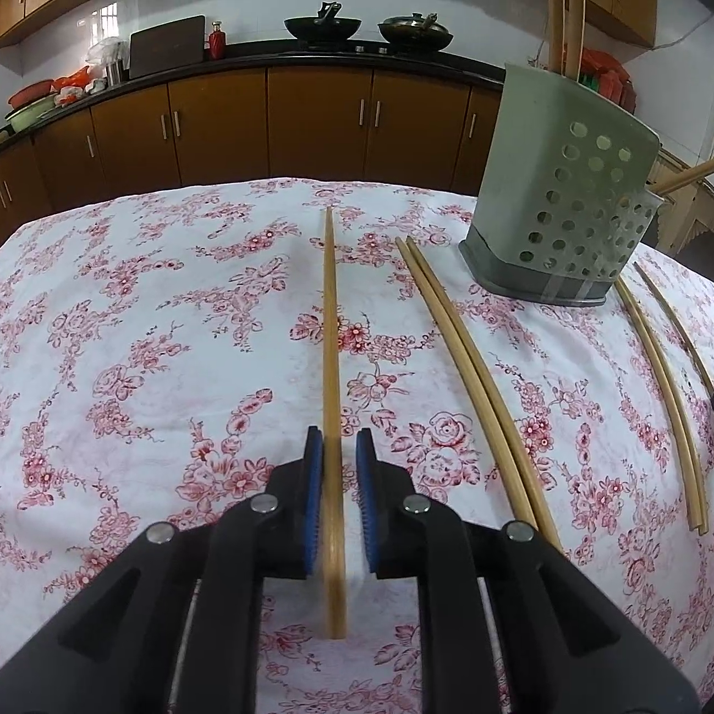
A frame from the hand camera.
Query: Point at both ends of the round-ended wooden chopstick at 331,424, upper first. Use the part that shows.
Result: 329,207 and 335,638
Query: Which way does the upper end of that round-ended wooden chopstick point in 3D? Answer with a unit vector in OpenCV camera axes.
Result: [-0.06, -0.76, 0.64]
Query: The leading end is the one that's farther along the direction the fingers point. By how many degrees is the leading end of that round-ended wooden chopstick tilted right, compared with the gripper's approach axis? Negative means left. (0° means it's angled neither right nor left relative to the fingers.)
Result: -1
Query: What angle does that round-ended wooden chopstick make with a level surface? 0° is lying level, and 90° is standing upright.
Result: 2°
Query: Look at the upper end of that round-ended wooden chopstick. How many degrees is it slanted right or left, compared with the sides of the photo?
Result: 1° left
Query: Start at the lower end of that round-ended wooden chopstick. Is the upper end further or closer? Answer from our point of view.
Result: further
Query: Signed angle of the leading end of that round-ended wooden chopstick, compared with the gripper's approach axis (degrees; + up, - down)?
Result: 35
